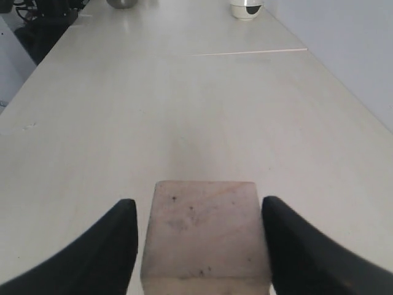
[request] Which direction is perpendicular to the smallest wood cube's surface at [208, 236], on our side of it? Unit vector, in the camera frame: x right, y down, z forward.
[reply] (0.00, -0.71, -0.70)
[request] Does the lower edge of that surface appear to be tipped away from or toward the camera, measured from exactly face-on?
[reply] toward
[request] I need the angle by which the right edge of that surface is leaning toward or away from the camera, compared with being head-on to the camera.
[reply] away by 2°
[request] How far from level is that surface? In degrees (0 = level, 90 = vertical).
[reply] 5°
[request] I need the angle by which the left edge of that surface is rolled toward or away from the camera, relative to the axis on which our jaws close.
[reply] away by 2°
